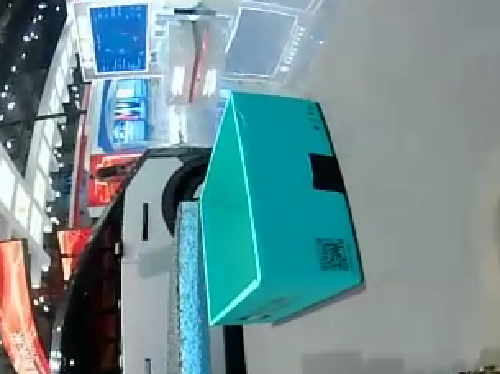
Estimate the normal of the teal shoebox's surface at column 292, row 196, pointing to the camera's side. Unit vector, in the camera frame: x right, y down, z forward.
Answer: [0.27, -0.50, -0.82]
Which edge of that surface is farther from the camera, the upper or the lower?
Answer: The upper edge.
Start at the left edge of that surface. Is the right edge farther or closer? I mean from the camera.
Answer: Farther.
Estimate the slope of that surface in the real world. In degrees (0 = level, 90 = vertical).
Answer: 90 degrees.
